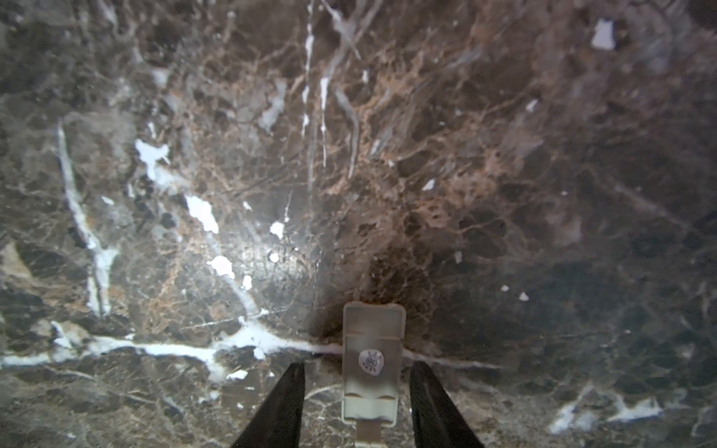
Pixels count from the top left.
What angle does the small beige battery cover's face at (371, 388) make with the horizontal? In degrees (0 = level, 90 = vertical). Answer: 3°
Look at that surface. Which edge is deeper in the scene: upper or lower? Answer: The lower edge
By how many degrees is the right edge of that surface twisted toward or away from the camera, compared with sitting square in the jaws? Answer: Toward the camera by 4°
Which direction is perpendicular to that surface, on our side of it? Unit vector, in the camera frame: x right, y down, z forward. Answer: (-0.04, 0.20, -0.98)
